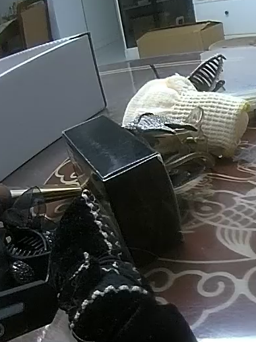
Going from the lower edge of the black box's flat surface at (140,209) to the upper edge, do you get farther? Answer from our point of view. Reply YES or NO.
NO

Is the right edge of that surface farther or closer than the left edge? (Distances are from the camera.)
Farther.

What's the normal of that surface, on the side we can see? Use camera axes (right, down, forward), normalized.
(0.30, 0.33, -0.89)

